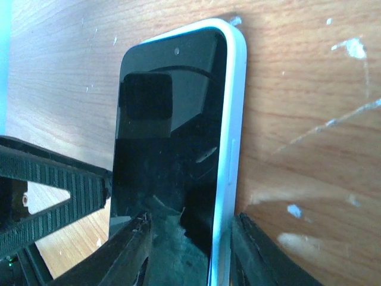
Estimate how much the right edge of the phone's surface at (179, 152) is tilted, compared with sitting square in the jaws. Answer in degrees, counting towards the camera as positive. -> 38
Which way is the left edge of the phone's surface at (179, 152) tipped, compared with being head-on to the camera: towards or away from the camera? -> Away.
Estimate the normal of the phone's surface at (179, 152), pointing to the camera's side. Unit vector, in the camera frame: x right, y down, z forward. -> x=-0.64, y=-0.02, z=-0.77
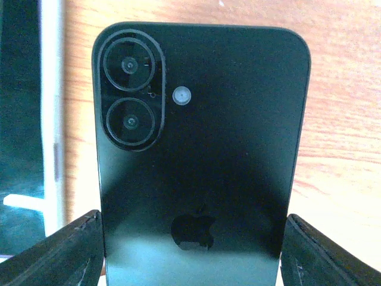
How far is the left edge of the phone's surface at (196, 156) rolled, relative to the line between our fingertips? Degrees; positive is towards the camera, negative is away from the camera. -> 2
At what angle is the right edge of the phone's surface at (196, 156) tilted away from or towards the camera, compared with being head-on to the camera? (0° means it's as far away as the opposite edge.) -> 3° away.
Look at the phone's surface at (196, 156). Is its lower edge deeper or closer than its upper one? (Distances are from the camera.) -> Deeper.
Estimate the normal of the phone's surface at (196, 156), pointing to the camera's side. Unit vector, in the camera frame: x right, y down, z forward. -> x=0.02, y=0.25, z=-0.97
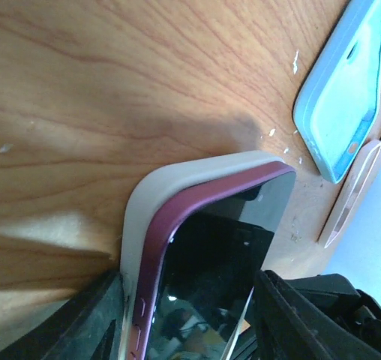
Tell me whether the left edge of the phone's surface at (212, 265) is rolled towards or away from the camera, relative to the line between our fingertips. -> Towards.
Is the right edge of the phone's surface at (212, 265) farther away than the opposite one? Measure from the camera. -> Yes.
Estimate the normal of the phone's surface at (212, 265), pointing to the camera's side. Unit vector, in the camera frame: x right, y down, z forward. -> x=0.67, y=0.39, z=-0.63
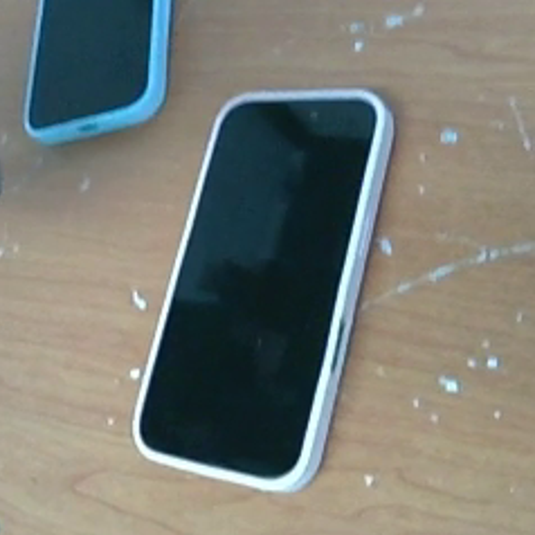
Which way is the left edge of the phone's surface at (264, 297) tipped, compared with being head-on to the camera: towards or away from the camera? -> Away.
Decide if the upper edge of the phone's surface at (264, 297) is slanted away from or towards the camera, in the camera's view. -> Away.
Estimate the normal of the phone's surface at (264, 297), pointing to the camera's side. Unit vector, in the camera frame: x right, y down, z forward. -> x=-0.44, y=-0.33, z=-0.84
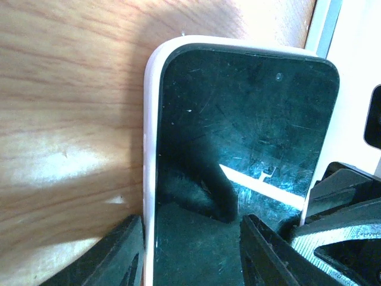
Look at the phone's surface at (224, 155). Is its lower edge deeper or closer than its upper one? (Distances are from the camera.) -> Deeper.
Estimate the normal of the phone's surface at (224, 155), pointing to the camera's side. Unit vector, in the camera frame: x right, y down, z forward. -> x=0.44, y=0.32, z=-0.84
